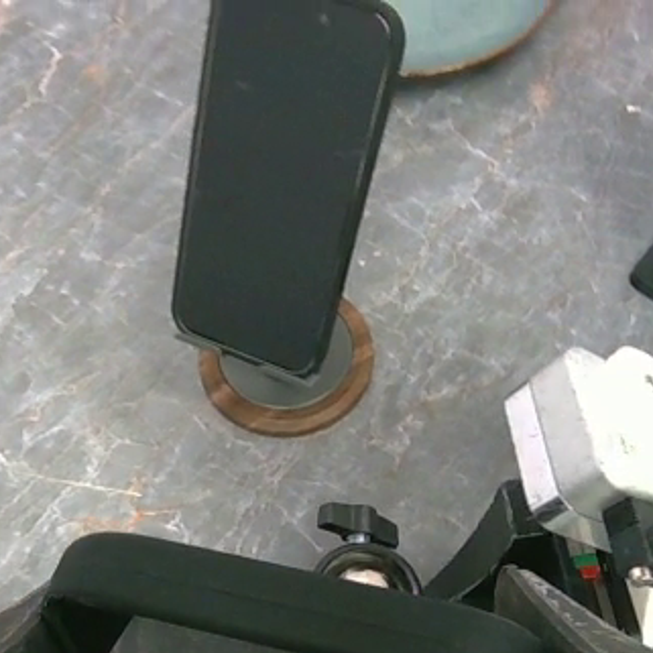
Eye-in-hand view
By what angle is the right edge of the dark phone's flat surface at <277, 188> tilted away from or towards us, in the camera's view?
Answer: Towards by 22 deg.
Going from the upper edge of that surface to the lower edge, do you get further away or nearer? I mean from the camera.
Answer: Further away.
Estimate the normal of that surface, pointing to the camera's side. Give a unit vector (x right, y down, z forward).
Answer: (-0.31, 0.30, -0.90)
